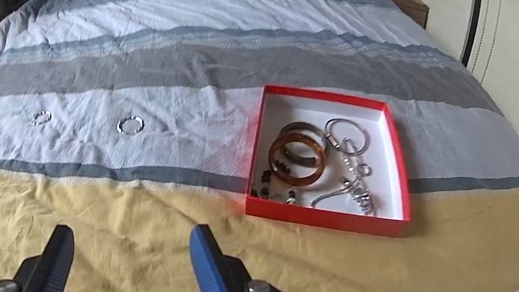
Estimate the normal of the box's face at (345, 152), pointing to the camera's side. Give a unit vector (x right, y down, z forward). x=0.09, y=-0.67, z=-0.73
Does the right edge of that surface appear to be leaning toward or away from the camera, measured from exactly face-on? away from the camera
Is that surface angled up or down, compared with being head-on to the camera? up
